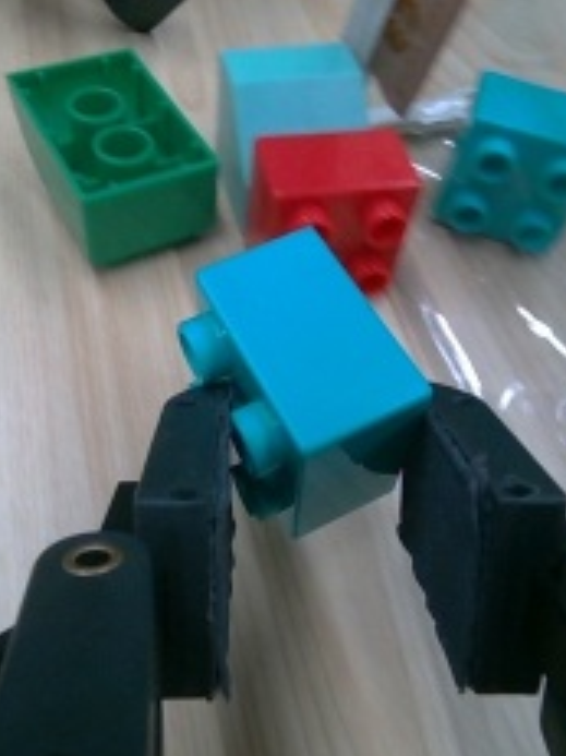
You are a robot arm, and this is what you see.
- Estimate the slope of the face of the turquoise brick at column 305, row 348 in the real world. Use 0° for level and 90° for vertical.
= 5°
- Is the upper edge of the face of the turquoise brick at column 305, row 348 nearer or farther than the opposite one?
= Farther
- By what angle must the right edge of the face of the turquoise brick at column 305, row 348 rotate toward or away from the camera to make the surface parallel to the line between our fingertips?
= Turn it away from the camera by 1°
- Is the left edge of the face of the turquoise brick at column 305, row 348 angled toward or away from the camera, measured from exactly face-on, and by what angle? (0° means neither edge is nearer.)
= Toward by 3°
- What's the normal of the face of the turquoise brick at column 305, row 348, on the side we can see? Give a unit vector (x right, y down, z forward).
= x=0.02, y=-0.53, z=-0.85
